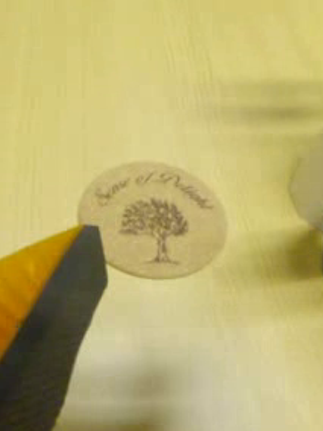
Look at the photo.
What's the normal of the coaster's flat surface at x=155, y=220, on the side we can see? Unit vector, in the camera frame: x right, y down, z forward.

(0.21, -0.40, -0.89)

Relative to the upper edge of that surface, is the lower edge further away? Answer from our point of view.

No.

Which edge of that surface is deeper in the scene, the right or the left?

Right.

